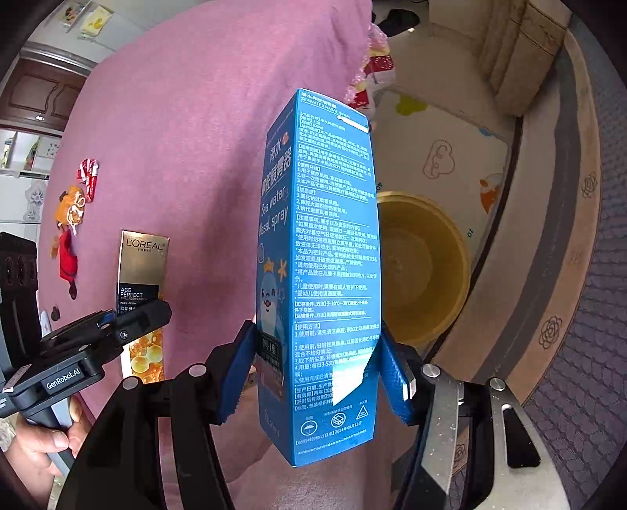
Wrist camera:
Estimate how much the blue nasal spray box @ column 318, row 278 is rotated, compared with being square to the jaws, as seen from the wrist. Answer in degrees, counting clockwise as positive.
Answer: 2
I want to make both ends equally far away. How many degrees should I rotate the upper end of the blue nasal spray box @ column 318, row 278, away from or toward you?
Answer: turn it toward me by 8°
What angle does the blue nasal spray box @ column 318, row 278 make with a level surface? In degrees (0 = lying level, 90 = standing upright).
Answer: 8°
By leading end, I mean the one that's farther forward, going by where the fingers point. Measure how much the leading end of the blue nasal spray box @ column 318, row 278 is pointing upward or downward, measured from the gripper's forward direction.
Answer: upward by 68°
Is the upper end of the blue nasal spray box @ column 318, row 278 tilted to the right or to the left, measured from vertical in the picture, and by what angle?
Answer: to the right by 2°
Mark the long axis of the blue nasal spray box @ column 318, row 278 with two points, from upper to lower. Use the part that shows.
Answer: column 324, row 89 and column 309, row 467
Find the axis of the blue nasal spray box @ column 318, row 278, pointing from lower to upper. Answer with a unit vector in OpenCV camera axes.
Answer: [0.04, -0.99, 0.16]
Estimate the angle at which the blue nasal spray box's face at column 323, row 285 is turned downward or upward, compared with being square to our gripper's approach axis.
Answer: upward by 22°
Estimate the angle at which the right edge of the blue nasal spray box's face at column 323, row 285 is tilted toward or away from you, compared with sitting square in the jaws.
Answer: away from me by 26°
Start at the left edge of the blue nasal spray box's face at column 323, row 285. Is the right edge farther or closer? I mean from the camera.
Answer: farther
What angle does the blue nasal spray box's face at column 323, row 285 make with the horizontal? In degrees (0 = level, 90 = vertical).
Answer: 46°
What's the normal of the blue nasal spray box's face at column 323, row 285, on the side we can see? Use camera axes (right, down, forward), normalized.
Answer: [0.45, -0.14, -0.88]
